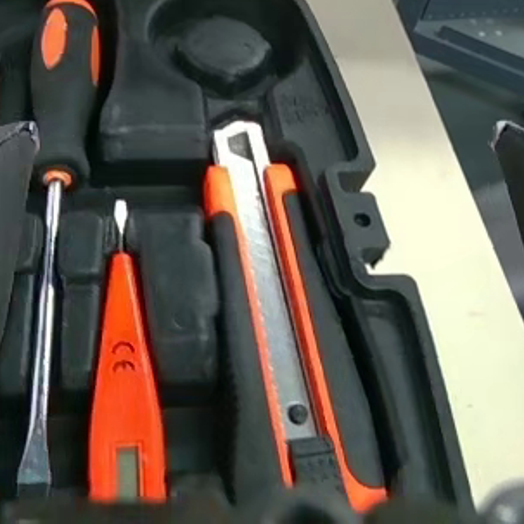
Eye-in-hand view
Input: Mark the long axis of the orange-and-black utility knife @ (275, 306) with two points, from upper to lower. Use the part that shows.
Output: (236, 121) and (320, 519)
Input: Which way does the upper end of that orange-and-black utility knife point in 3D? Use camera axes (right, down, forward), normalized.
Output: (-0.18, -0.87, 0.46)
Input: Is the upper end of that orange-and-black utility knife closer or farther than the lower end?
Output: Farther
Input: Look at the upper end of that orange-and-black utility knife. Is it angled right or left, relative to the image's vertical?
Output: Left
